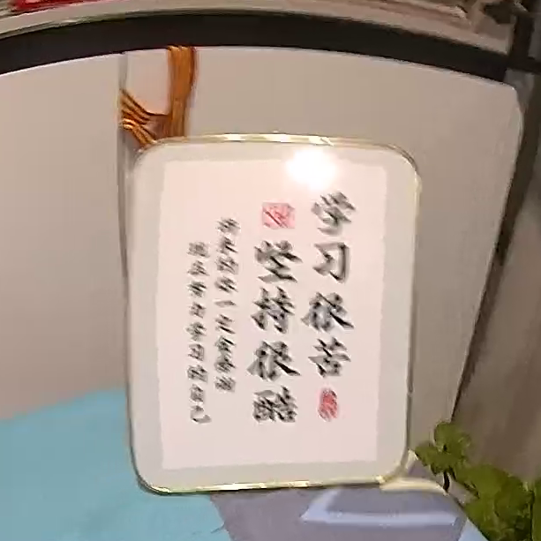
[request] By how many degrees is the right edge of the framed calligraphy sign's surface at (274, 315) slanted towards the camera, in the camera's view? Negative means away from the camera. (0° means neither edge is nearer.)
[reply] -3
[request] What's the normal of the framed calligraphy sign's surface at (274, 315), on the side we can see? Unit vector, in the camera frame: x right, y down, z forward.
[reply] (0.05, -0.10, -0.99)
